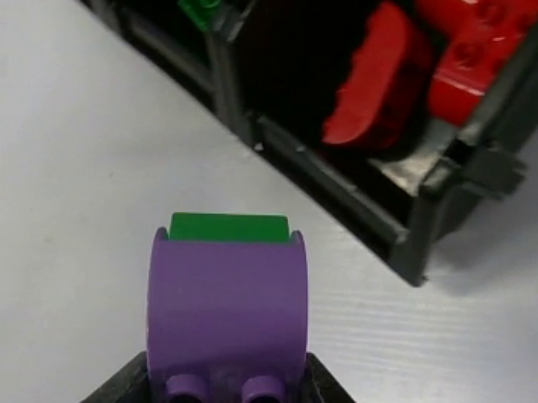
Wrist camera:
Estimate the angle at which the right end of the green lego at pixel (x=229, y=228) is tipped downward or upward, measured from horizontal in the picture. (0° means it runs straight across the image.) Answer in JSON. {"direction": "none", "degrees": 0}
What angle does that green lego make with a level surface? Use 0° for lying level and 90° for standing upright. 40 deg
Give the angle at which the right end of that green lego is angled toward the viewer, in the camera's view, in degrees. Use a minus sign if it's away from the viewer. -4
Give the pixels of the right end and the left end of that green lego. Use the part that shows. (x=290, y=228) and (x=168, y=228)
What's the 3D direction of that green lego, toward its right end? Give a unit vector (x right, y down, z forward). x=0.99, y=0.01, z=0.13
